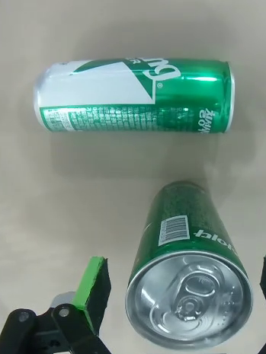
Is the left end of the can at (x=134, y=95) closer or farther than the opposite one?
farther
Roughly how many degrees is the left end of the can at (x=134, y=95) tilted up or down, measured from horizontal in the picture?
0°
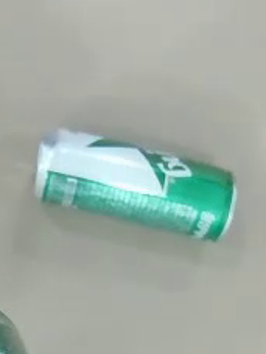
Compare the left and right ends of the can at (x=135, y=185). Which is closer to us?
left
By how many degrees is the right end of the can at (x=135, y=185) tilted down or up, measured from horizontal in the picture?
down by 15°
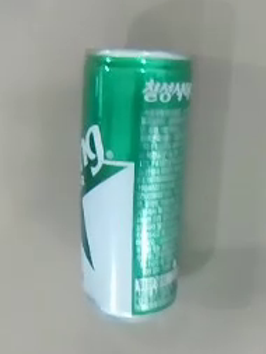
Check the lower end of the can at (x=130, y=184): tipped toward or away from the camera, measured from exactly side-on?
away
